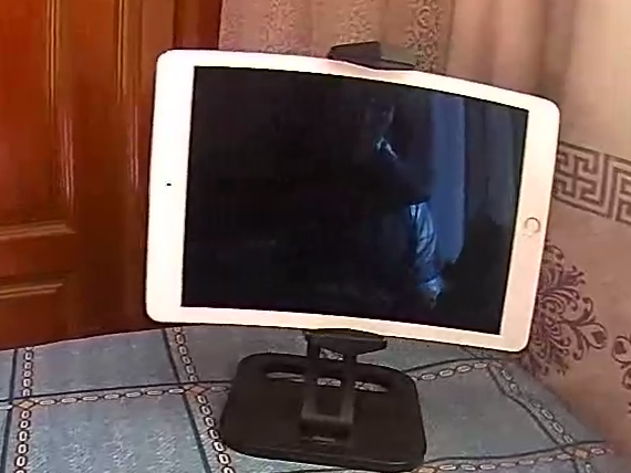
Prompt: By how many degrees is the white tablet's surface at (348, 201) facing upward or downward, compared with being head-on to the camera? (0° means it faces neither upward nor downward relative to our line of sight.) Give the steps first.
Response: Normal (right, down, forward): x=0.10, y=0.08, z=-0.99
Result: Down by 1°

